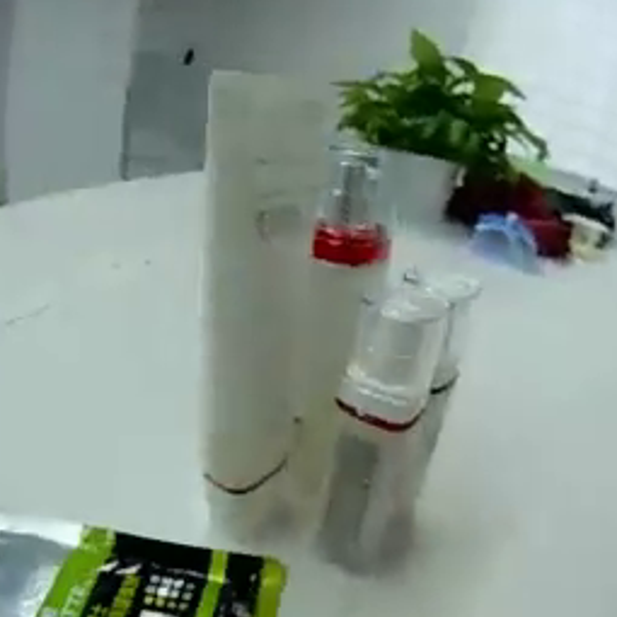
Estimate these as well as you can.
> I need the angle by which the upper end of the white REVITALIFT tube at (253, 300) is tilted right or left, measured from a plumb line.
Left by 1 degree
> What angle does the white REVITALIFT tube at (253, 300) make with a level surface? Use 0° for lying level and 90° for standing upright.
88 degrees
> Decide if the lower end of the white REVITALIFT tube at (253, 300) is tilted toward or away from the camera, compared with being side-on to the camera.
Away
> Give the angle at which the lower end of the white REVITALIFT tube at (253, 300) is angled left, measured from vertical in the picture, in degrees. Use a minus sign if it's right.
4
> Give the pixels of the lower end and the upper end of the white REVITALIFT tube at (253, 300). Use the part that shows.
(245, 533) and (275, 73)
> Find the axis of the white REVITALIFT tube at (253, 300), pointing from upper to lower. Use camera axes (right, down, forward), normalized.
[-0.10, 0.93, 0.36]
